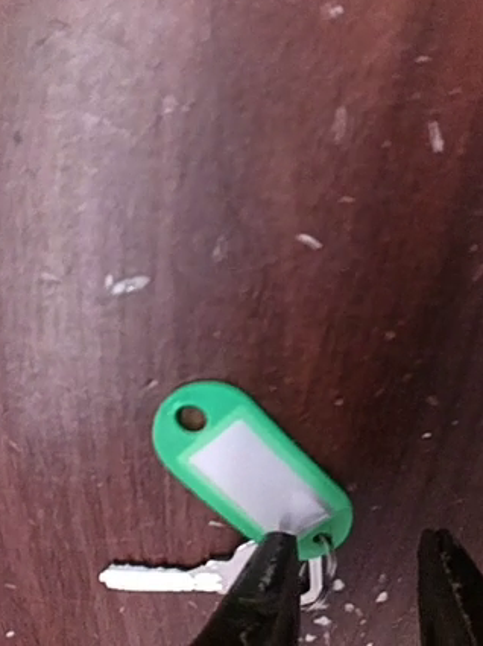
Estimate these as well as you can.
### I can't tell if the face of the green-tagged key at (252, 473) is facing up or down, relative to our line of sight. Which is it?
down

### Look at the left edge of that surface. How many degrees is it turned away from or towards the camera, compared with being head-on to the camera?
away from the camera by 1°

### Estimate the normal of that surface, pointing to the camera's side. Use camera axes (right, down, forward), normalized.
x=-0.04, y=0.32, z=-0.95

